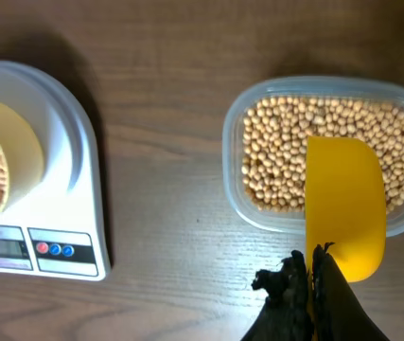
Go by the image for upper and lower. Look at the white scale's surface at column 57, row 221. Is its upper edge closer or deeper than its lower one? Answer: Closer.
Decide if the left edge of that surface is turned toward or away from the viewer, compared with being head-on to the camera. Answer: Away.
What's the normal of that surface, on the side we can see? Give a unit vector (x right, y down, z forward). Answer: x=-0.35, y=0.34, z=-0.87
